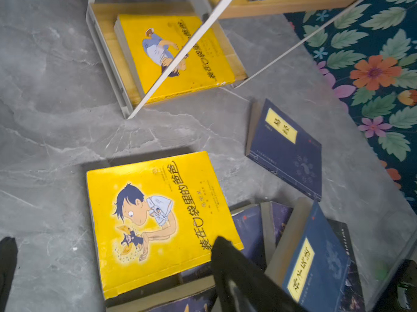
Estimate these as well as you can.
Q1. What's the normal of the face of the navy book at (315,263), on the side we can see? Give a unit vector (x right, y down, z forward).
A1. x=0.74, y=-0.14, z=-0.66

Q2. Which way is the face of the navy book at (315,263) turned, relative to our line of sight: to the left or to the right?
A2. To the right.

